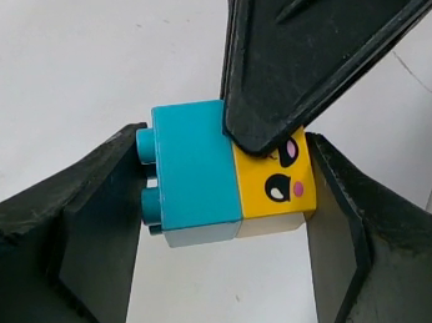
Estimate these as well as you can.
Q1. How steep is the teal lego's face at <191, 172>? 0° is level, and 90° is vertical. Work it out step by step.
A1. Normal (right, down, forward): (0.02, -0.32, -0.95)
Up: (-0.11, -0.61, -0.79)
Result: 21 degrees.

